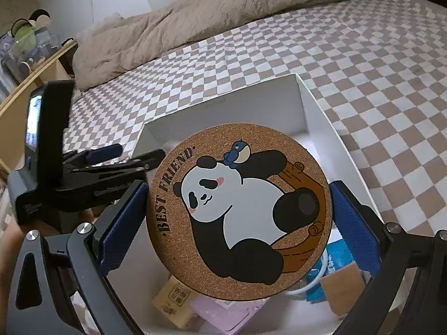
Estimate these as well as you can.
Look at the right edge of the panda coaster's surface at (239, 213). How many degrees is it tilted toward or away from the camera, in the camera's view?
toward by 1°
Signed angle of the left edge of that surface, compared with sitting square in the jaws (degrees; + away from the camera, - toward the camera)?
2
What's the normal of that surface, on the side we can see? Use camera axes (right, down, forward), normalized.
x=-0.09, y=-0.33, z=-0.94
